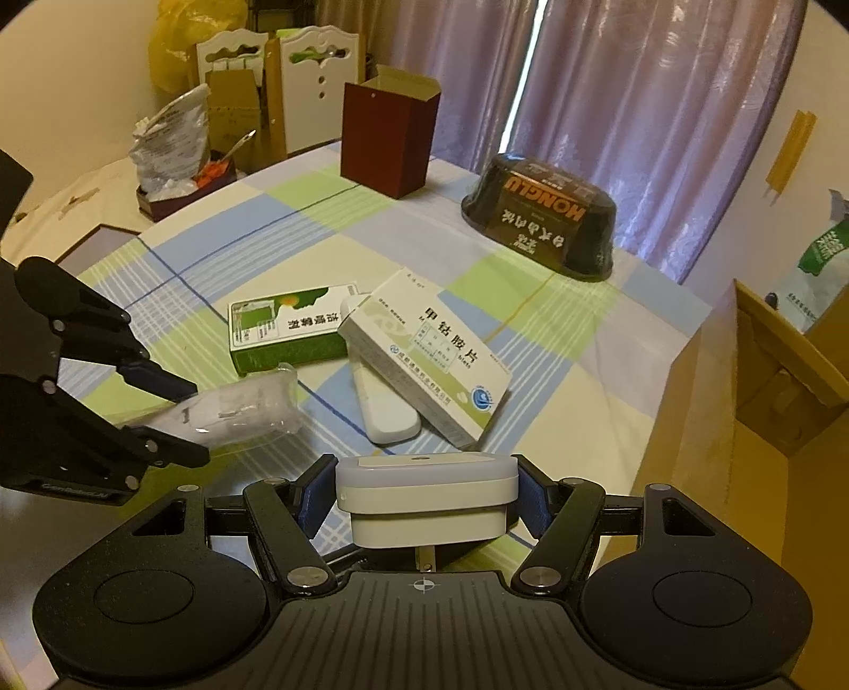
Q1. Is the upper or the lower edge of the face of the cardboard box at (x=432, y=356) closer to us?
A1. Lower

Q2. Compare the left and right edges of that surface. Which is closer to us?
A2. Left

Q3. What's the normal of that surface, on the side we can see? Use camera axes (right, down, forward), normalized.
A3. [0.51, -0.40, -0.76]

